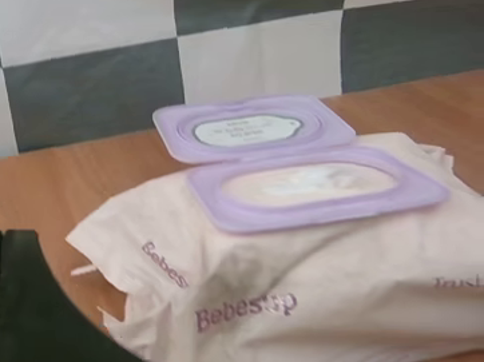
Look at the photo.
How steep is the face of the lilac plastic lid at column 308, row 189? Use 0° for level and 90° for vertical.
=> 5°
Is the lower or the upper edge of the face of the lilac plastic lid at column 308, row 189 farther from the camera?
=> The upper edge
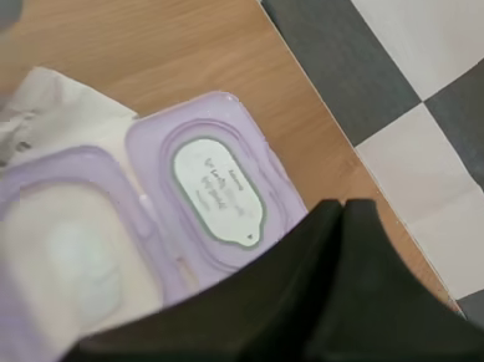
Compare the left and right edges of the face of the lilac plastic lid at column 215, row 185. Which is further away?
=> The right edge
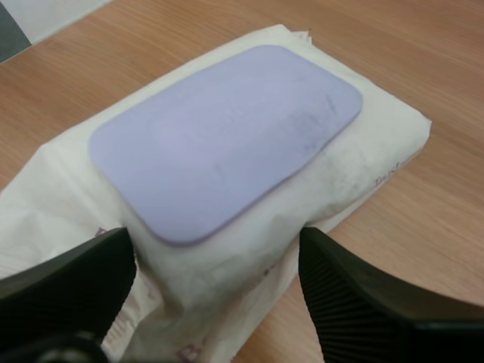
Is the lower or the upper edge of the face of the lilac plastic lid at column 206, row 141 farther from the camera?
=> The upper edge
